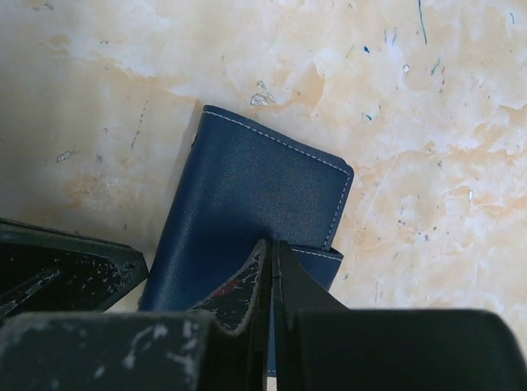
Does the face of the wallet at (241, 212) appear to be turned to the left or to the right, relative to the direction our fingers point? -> Right
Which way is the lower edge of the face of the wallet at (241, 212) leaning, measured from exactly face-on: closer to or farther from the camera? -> Farther
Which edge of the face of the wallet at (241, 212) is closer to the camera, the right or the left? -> Left
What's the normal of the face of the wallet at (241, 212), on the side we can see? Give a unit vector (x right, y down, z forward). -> (0.27, 0.12, -0.96)
